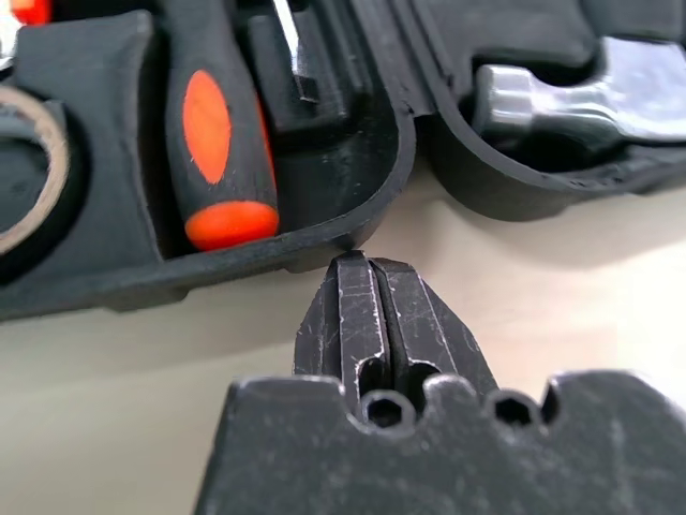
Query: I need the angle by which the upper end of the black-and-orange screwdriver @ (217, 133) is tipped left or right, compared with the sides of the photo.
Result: 8° left
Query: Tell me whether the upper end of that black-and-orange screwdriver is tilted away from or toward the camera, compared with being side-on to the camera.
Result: away
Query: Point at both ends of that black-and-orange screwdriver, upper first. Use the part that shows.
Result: (198, 0) and (233, 247)
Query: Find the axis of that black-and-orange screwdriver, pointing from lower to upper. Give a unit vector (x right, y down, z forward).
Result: [-0.22, -0.92, 0.33]
